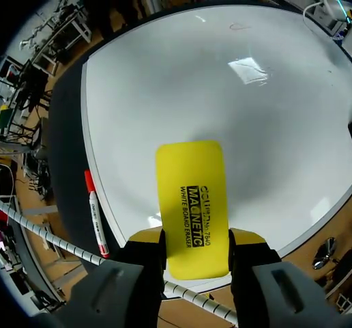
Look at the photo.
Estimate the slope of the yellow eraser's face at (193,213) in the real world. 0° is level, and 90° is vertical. 5°
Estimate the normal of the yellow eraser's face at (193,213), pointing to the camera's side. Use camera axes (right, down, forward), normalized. [-0.14, -0.13, -0.98]
